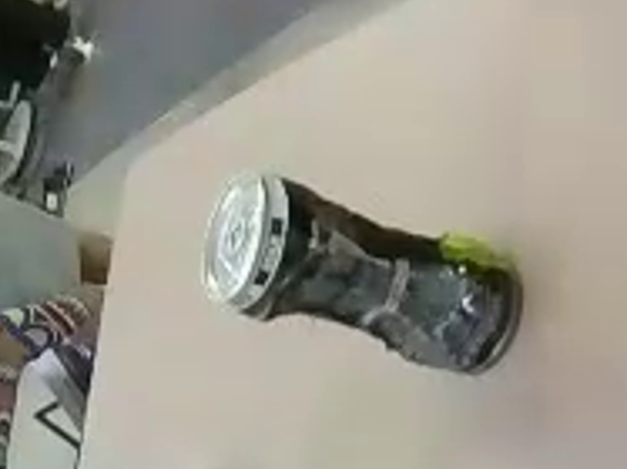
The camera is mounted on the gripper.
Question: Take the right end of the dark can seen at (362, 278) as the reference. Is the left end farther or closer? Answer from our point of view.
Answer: Closer.

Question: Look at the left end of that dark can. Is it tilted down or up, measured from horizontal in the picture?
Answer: Up.

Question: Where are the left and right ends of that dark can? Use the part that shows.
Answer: (206, 231) and (516, 331)

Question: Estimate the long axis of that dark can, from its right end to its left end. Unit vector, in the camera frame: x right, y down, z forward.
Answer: x=-0.85, y=-0.27, z=-0.45

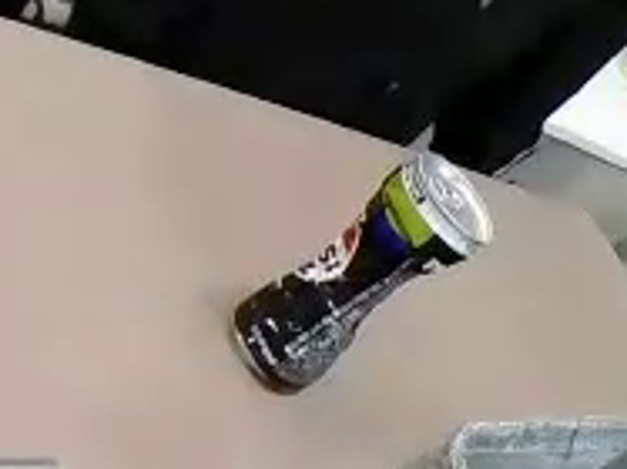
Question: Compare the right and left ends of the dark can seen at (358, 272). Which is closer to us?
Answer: The right end.

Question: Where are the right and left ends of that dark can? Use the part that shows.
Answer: (468, 177) and (251, 370)

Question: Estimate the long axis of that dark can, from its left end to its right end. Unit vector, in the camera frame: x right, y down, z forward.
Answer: x=0.69, y=-0.62, z=-0.37

